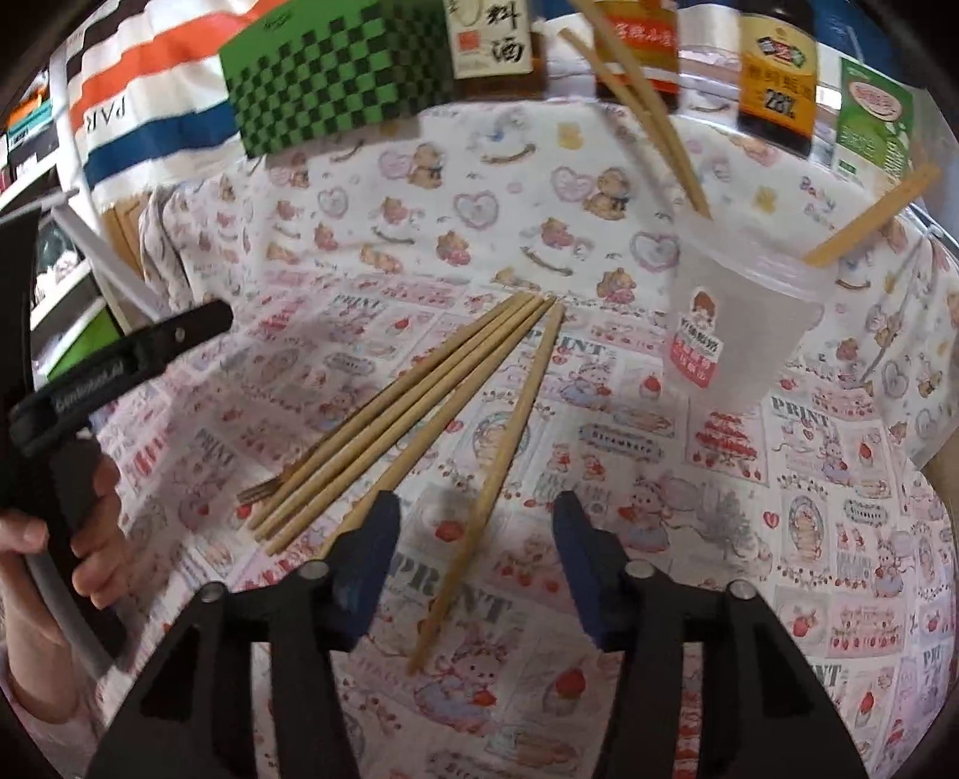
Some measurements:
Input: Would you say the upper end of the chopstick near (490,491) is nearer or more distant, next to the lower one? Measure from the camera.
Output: more distant
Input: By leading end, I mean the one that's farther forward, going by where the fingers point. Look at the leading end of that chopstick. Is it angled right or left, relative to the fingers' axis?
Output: right
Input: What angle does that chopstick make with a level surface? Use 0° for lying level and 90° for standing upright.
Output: 1 degree
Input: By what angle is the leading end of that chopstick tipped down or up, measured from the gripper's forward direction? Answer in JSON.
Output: {"direction": "up", "degrees": 36}
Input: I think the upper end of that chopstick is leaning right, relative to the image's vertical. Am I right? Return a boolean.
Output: true
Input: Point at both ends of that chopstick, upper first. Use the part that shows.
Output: (562,302) and (410,673)
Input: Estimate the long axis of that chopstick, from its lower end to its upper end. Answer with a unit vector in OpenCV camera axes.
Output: x=0.35, y=-0.69, z=0.63
